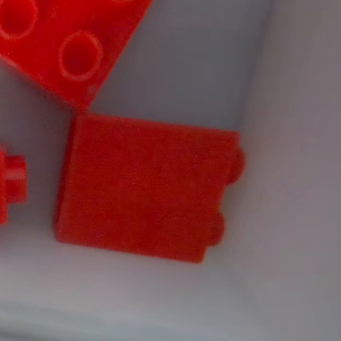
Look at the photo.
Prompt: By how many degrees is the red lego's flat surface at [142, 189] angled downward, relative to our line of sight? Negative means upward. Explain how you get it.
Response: Normal (right, down, forward): (0.36, 0.09, -0.93)
Result: 8

